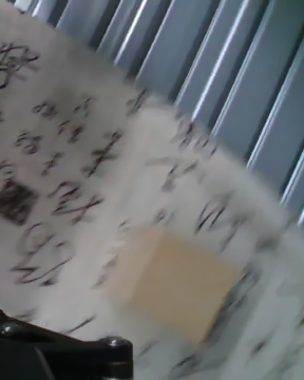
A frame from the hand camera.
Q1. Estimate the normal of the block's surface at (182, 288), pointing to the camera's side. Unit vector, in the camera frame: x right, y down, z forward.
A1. [0.34, -0.07, -0.94]

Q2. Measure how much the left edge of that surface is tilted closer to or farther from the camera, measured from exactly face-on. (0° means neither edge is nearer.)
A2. Closer to the camera by 23 degrees.

